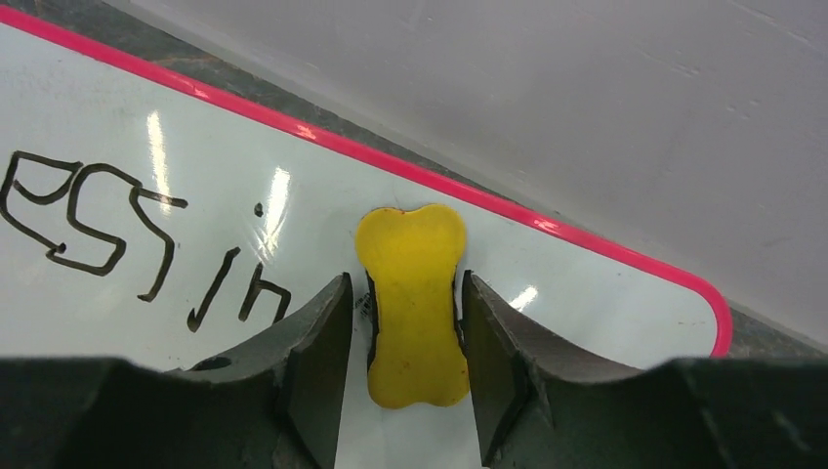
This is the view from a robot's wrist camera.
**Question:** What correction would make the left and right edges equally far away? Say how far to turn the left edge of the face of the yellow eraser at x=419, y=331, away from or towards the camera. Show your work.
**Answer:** Normal (right, down, forward): x=0.07, y=0.03, z=-1.00
Result: Turn it 5 degrees away from the camera

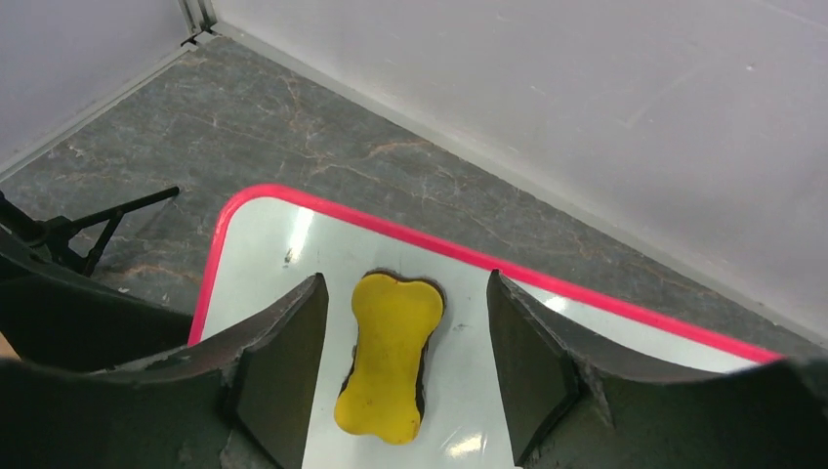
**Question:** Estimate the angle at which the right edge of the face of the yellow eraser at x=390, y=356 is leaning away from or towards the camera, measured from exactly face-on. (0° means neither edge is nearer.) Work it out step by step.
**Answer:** Normal (right, down, forward): x=-0.08, y=0.00, z=-1.00
Result: 8 degrees towards the camera

